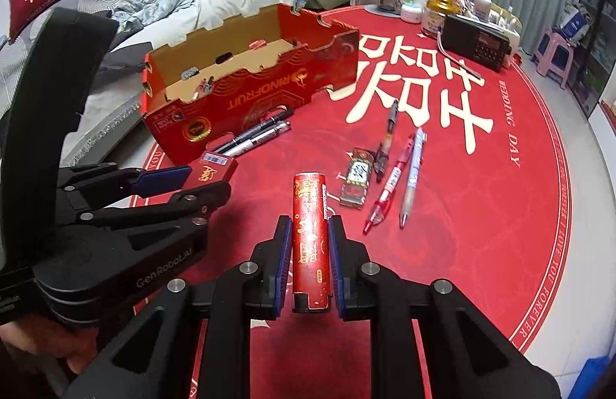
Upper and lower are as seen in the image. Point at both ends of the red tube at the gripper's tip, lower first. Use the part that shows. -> (311, 313) and (309, 171)
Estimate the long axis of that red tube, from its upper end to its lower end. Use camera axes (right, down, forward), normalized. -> (0.01, 0.90, -0.43)
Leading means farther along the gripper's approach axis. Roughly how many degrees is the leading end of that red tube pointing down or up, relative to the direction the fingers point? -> 40° up
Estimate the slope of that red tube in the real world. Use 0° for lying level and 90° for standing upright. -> 3°
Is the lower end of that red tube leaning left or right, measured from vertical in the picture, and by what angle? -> 1° right
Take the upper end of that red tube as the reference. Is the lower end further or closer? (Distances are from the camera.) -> closer
